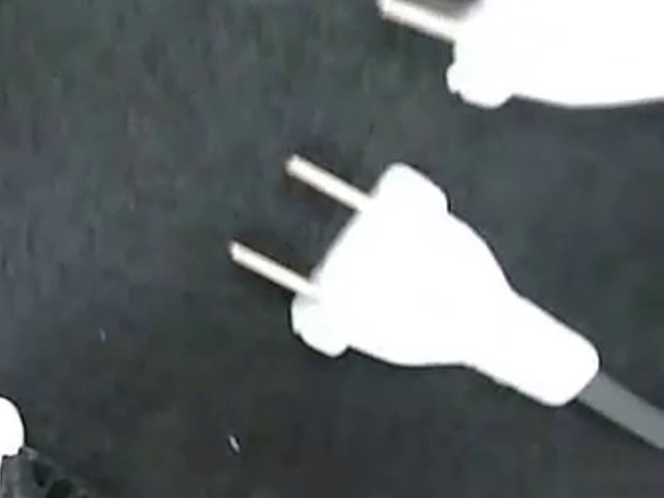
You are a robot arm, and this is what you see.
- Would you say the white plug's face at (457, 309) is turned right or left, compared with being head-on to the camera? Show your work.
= Normal (right, down, forward): (0.34, 0.36, -0.87)
Result: right
